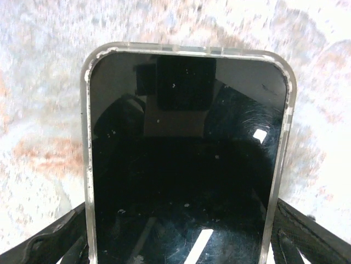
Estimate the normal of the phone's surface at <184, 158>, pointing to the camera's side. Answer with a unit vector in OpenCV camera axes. x=-0.06, y=0.17, z=-0.98
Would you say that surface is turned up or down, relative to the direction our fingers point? up
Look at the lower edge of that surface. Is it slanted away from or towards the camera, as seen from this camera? away
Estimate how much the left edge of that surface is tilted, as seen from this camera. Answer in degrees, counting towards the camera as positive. -1
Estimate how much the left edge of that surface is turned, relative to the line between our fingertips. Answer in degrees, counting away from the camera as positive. 2
